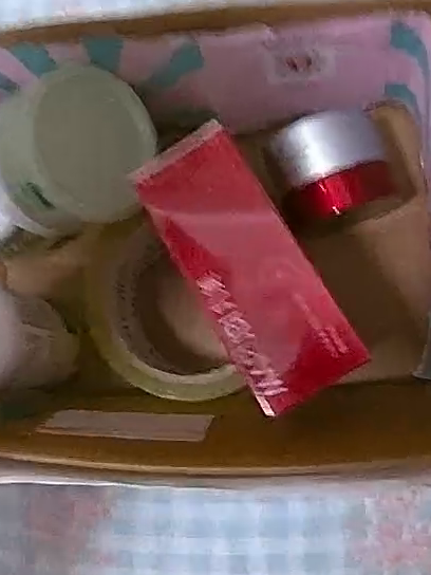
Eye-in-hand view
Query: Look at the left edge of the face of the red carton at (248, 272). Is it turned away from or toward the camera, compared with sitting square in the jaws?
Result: away
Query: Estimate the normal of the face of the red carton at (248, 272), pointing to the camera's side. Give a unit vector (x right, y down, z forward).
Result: x=-0.16, y=-0.07, z=-0.98
